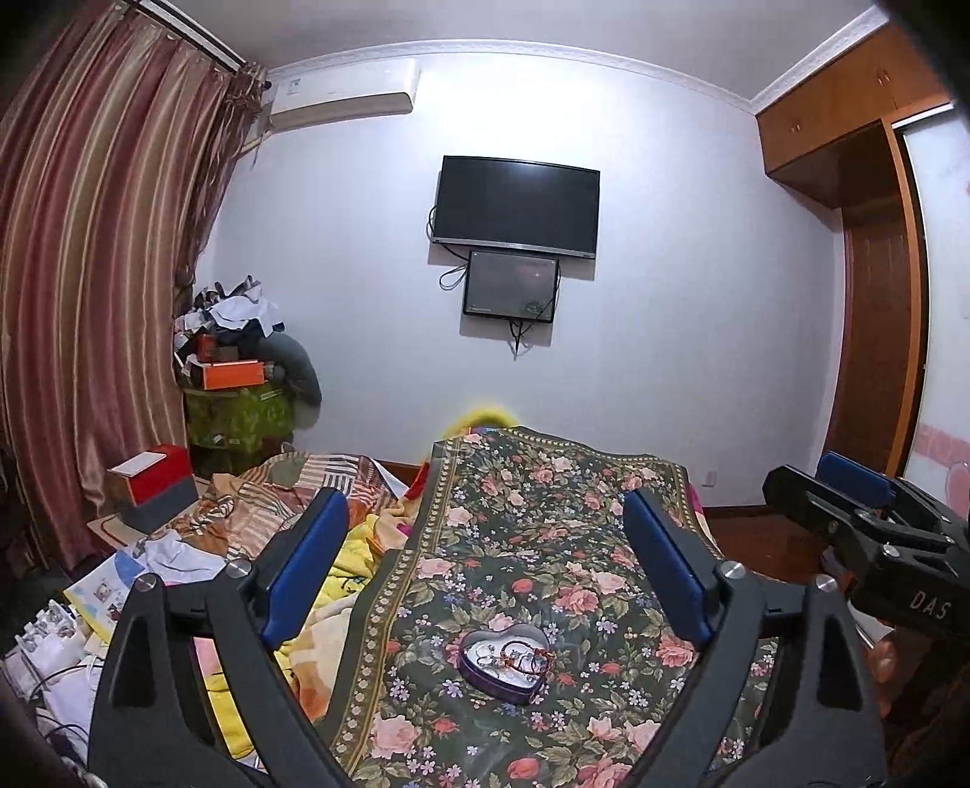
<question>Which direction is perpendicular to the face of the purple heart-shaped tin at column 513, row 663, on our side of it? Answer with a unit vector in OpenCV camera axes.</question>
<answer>(0.03, -1.00, -0.09)</answer>
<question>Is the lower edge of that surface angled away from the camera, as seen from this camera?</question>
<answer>no</answer>
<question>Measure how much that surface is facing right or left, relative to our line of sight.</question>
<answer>right by 5°</answer>
